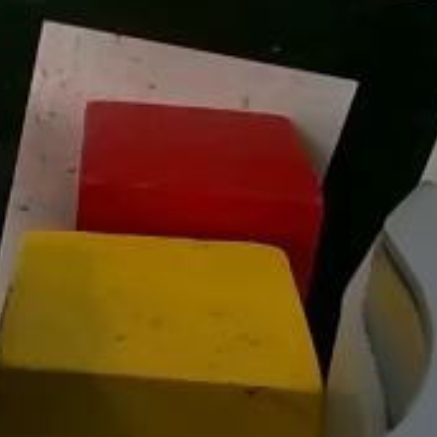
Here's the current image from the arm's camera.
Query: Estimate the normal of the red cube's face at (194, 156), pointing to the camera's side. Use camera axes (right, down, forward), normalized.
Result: (0.15, -0.88, -0.44)
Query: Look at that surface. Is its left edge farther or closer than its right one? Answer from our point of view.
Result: closer
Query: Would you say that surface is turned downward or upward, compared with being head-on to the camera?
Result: up
